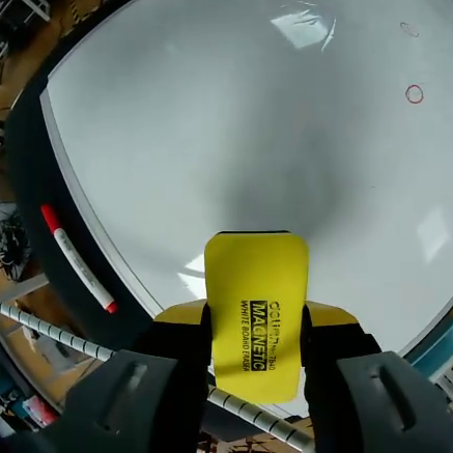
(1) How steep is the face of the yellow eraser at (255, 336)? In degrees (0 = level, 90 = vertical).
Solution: 7°
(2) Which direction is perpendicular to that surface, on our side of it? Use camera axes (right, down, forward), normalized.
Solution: [-0.15, 0.03, -0.99]
